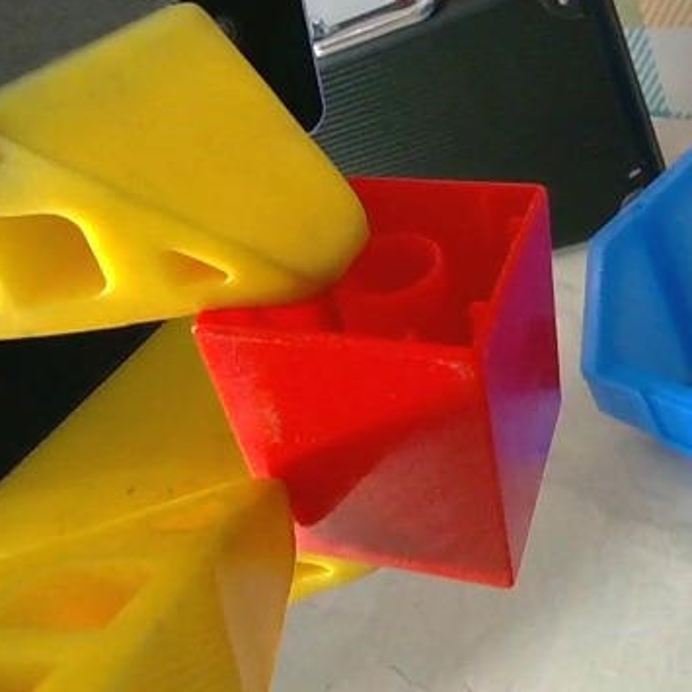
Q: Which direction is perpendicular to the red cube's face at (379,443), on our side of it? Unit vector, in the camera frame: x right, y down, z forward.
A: [-0.36, 0.65, -0.67]
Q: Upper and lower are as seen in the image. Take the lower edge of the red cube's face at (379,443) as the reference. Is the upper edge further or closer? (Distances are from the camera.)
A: closer
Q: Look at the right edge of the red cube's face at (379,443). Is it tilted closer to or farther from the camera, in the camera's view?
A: closer
